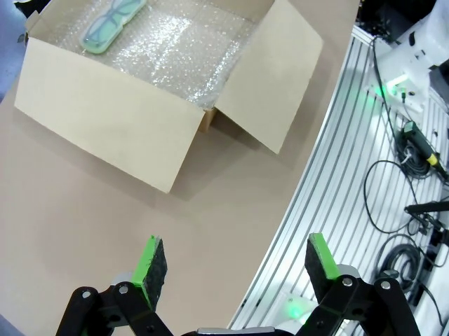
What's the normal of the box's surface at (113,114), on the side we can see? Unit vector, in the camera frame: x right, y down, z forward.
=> (-0.12, 0.31, -0.94)
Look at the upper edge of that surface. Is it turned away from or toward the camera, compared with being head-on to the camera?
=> toward the camera
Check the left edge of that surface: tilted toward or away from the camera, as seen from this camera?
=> away from the camera
